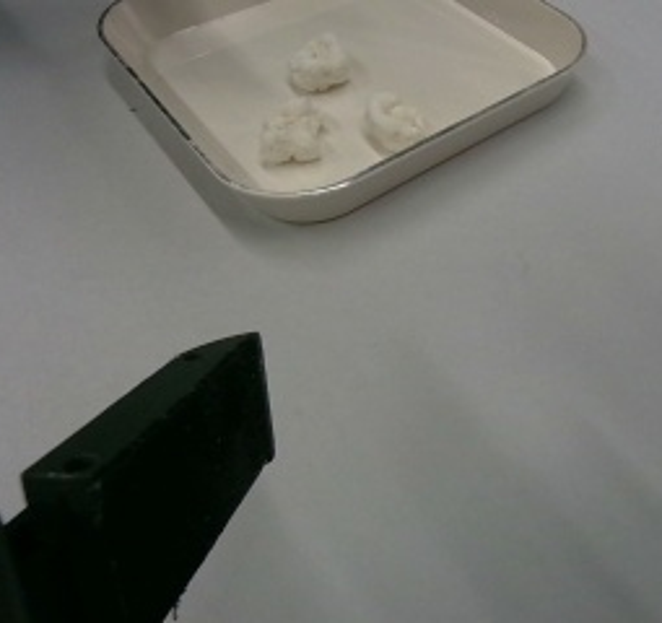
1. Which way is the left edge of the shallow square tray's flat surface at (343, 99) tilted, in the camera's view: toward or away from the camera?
away
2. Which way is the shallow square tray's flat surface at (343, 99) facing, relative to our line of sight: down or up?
up
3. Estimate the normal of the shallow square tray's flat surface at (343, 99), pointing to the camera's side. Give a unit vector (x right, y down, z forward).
x=-0.19, y=-0.58, z=-0.79
